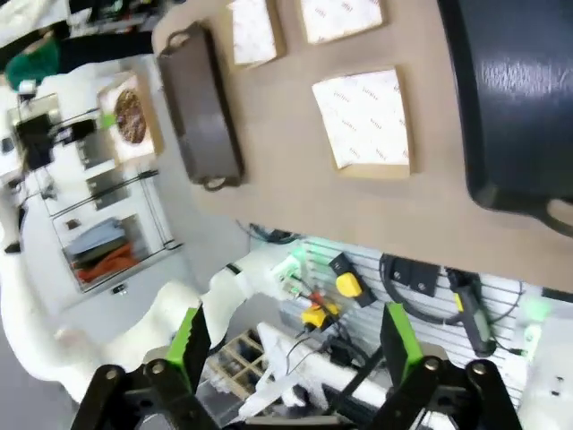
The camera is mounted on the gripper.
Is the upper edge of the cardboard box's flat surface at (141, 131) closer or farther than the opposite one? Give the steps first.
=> Normal (right, down, forward): x=-0.37, y=0.39, z=-0.84
Result: closer
